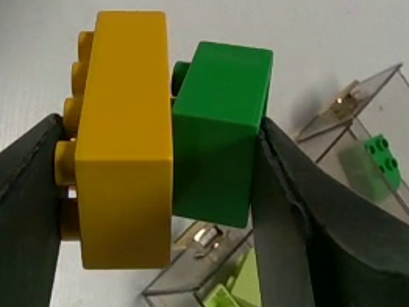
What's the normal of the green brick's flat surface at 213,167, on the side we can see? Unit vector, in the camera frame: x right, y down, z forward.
(-0.12, 0.63, -0.77)
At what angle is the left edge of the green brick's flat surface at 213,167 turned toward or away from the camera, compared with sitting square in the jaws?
8° away from the camera.
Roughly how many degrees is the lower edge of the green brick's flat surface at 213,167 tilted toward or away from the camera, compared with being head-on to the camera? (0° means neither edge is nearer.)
41° away from the camera.
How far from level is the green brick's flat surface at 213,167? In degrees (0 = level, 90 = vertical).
65°.
